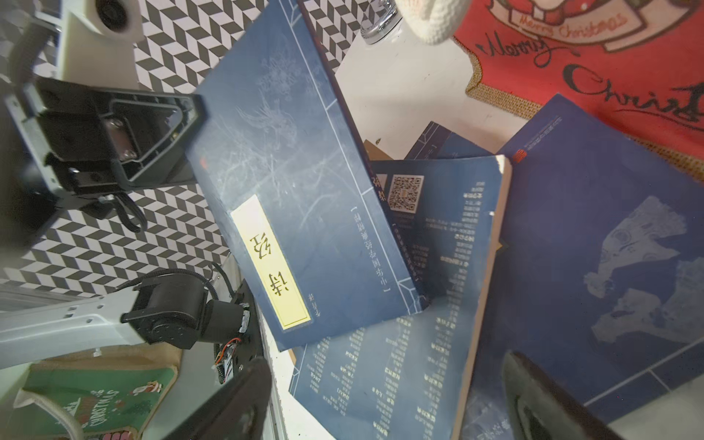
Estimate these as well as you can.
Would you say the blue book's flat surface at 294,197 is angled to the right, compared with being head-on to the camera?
no

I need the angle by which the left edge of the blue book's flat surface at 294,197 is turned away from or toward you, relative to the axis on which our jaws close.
22° away

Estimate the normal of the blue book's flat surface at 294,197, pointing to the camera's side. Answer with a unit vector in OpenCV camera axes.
[-0.43, 0.20, -0.88]

